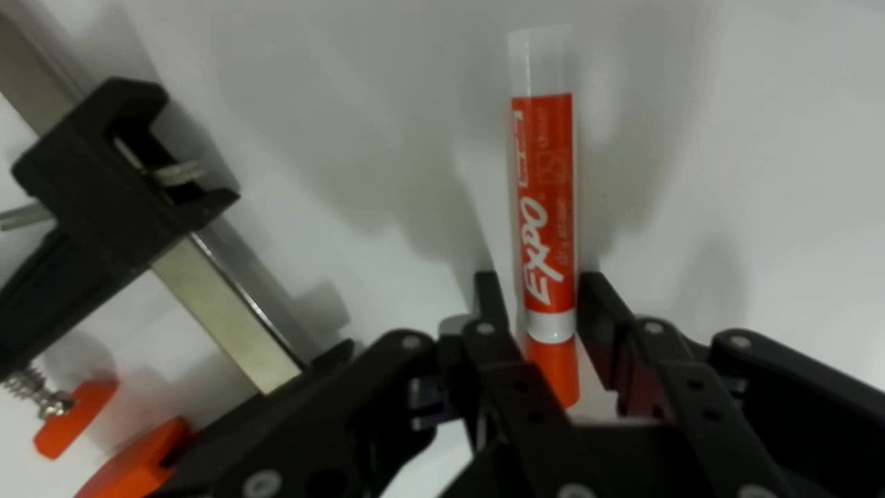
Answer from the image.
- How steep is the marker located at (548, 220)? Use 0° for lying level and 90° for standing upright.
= 0°
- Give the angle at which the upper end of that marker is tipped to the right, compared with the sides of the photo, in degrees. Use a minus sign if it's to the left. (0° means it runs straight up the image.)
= -1
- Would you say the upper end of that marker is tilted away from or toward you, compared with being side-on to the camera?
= Toward
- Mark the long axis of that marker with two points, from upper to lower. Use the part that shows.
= (545, 26) and (551, 406)
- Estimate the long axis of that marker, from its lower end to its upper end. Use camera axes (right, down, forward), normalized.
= x=-0.09, y=-0.94, z=-0.34
